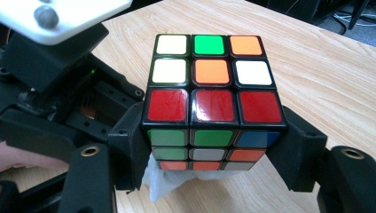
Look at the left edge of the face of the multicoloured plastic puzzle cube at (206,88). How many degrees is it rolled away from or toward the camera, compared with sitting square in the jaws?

0 degrees.

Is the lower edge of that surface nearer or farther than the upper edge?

Nearer.

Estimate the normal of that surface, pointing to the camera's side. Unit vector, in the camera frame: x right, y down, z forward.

(0.02, -0.52, -0.86)

